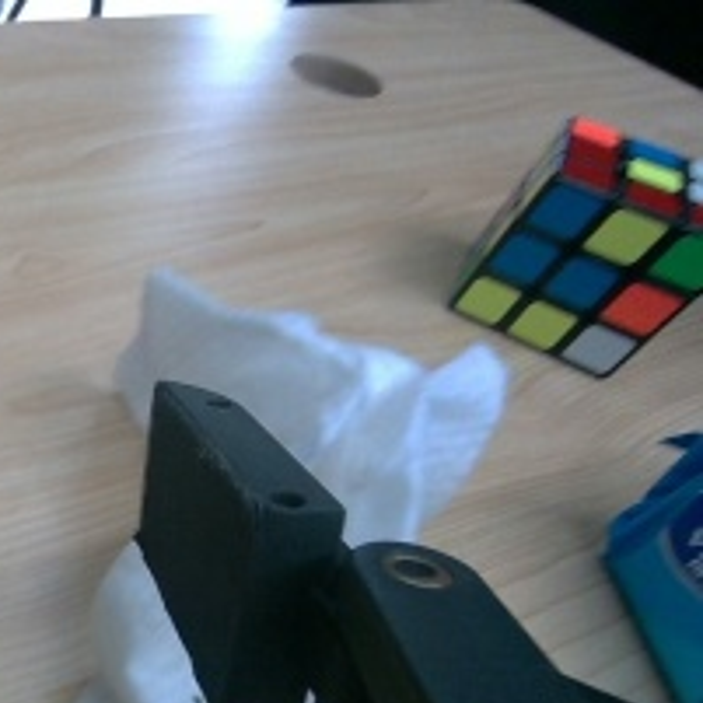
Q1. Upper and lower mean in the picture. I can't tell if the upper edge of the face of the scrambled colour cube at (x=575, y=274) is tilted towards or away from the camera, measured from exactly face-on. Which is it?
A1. Towards

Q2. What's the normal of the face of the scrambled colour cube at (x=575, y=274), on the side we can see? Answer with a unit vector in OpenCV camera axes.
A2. [-0.20, 0.49, -0.85]

